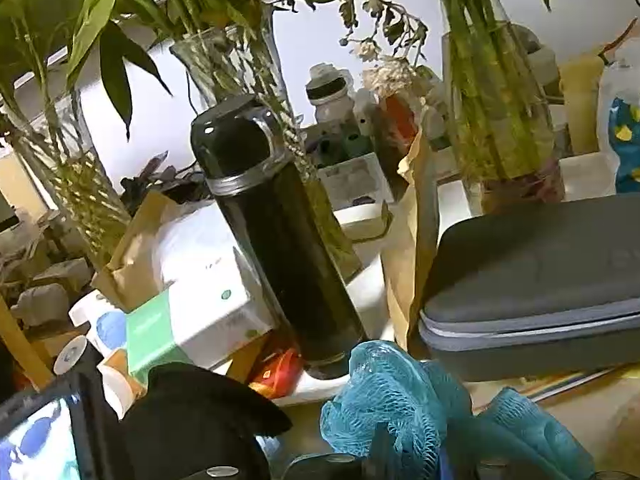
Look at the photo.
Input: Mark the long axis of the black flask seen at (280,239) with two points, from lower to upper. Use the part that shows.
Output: (349,372) and (216,104)
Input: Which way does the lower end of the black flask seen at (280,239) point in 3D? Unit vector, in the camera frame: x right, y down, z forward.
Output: (0.36, 0.79, 0.49)
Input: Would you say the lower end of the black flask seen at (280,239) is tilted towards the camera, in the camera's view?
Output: No.
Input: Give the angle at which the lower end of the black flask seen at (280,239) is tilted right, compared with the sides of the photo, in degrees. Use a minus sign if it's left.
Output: 26
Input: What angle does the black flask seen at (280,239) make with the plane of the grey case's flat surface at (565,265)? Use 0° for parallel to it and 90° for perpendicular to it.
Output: 86°.
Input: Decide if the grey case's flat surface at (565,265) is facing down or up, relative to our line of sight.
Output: Up.
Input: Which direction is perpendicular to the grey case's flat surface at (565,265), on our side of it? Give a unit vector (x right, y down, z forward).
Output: (-0.38, -0.82, -0.43)
